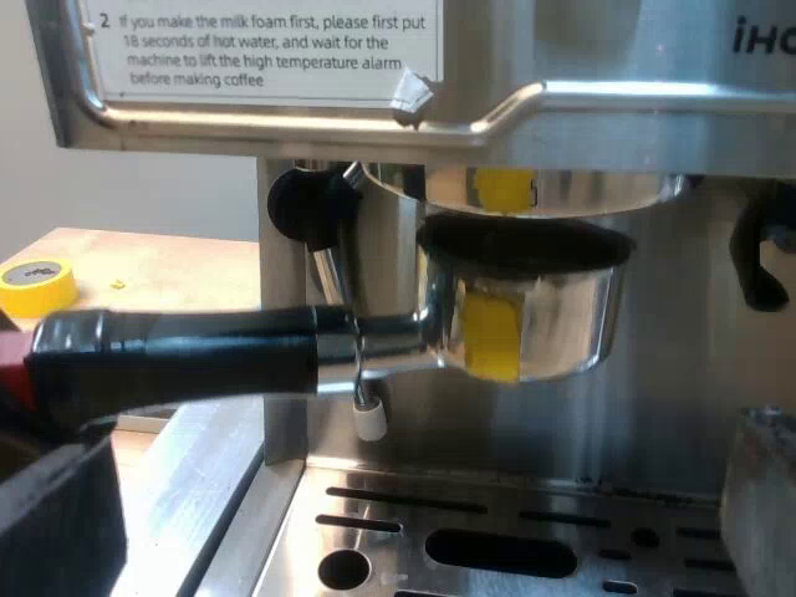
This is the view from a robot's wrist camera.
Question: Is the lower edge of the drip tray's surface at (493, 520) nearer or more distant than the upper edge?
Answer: nearer

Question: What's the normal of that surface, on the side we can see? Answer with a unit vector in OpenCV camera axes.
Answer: x=-0.01, y=-0.89, z=-0.45

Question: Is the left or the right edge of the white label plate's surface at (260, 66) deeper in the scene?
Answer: left

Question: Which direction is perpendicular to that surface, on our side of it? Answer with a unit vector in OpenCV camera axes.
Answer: x=-0.11, y=0.39, z=-0.91

